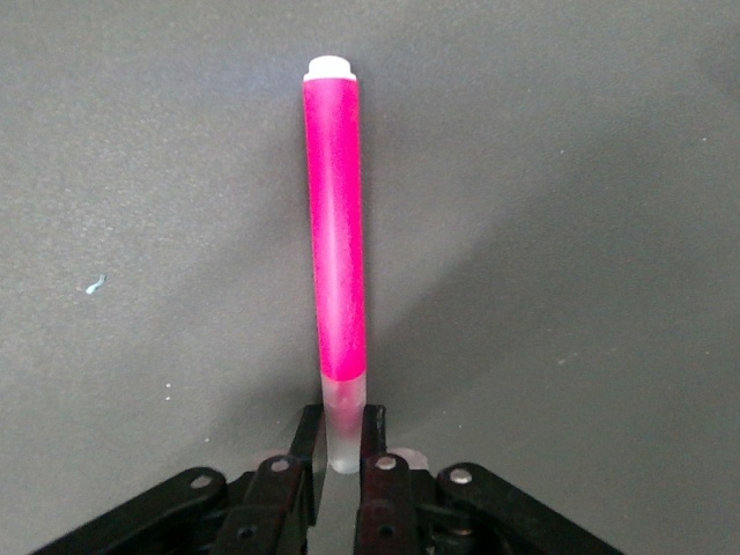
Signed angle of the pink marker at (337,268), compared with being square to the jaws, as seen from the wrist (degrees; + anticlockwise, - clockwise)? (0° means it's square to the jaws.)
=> 0
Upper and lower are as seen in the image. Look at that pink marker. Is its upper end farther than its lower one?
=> no
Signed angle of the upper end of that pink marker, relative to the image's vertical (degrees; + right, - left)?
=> -3
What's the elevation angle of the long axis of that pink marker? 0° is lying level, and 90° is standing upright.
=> 2 degrees
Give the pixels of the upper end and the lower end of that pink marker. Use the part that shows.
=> (327,56) and (348,473)
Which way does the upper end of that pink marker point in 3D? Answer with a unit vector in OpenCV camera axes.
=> [-0.03, -0.96, -0.27]
